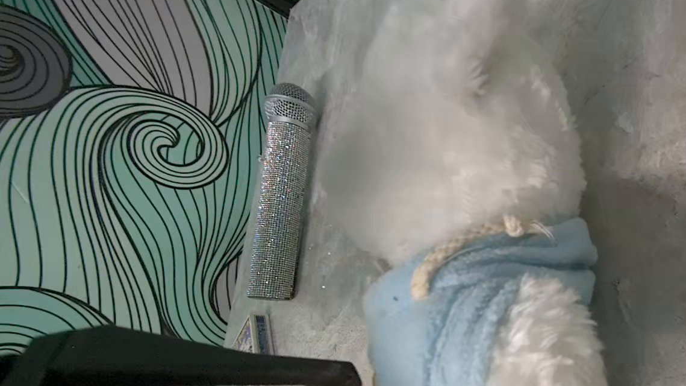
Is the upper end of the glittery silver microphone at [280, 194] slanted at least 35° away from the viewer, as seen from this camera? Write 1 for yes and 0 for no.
0

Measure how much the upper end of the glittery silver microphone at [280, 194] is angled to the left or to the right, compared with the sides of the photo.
right by 6°

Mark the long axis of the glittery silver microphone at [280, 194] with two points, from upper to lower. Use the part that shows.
[291, 83] and [270, 299]

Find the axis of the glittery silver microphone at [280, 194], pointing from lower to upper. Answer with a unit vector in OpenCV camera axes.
(0.13, -0.96, 0.26)

